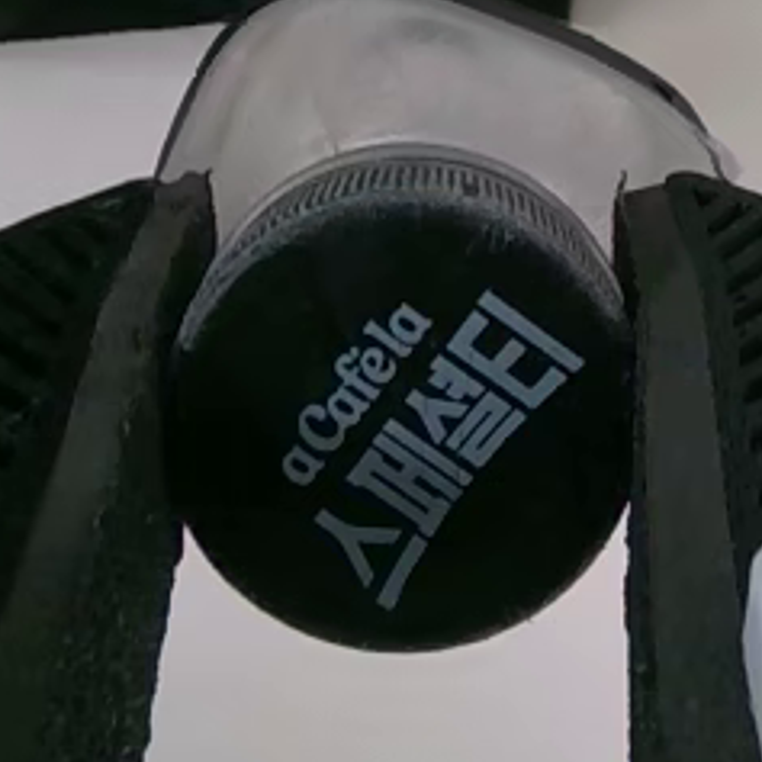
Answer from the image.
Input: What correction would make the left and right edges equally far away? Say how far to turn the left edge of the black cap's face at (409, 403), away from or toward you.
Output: turn it 3 deg toward me
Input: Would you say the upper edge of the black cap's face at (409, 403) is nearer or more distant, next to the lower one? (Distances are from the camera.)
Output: nearer
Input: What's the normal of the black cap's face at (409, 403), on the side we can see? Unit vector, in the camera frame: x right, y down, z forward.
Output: [-0.07, 0.42, -0.90]
